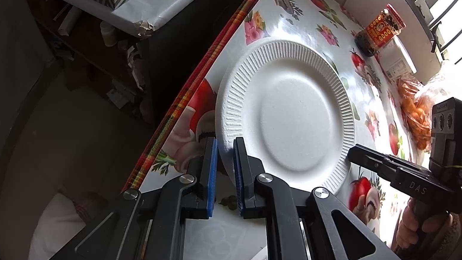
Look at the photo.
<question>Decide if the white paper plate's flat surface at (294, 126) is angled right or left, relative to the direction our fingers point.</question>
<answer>right</answer>
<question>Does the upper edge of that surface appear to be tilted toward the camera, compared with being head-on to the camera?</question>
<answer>no</answer>
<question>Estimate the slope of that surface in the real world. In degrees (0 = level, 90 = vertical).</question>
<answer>7 degrees</answer>
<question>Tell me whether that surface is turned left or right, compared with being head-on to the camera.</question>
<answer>right</answer>
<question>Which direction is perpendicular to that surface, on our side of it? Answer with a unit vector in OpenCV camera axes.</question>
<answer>[0.34, -0.15, -0.93]</answer>
